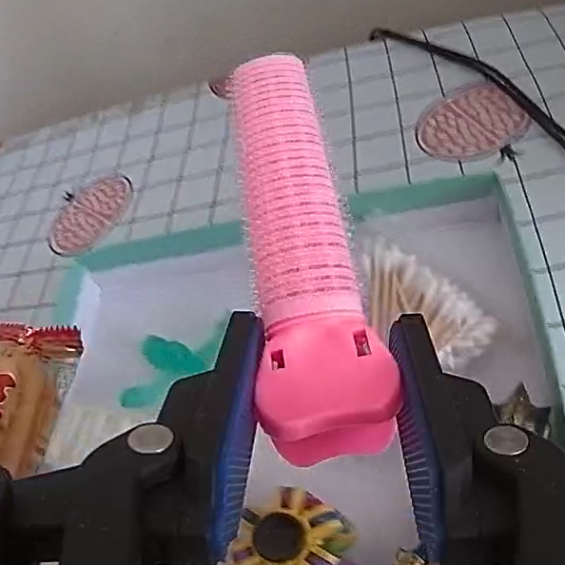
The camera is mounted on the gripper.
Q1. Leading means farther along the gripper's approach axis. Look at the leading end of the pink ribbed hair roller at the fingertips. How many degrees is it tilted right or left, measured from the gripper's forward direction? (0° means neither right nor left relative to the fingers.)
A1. 12 degrees left

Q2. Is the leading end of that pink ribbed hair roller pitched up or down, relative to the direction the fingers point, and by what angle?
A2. 33 degrees up

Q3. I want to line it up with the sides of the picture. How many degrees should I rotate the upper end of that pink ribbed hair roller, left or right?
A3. Turn it 11 degrees right

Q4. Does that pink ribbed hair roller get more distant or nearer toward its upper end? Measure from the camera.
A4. More distant

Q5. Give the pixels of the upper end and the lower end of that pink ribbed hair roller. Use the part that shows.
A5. (x=264, y=57) and (x=341, y=459)

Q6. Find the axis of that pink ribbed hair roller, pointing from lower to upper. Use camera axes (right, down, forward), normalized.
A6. [-0.14, -0.84, 0.53]

